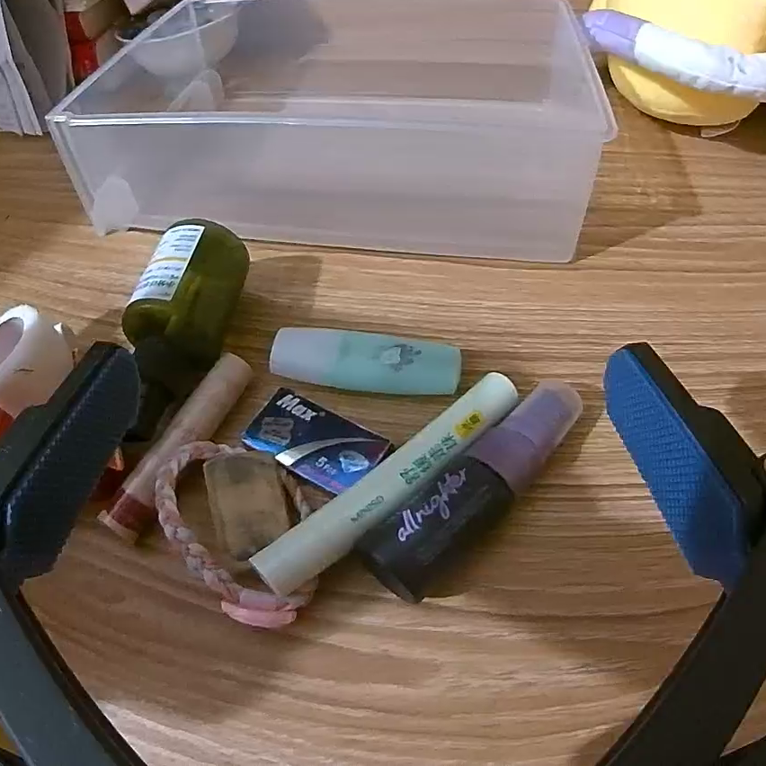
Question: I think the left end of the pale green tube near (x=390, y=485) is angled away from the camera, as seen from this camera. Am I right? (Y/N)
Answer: N

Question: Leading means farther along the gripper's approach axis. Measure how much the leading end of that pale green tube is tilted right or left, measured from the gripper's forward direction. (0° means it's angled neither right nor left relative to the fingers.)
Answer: 48° right.

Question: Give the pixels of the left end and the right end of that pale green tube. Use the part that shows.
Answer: (x=264, y=582) and (x=507, y=377)

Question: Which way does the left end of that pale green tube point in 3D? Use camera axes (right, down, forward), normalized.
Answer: x=-0.71, y=0.56, z=-0.43

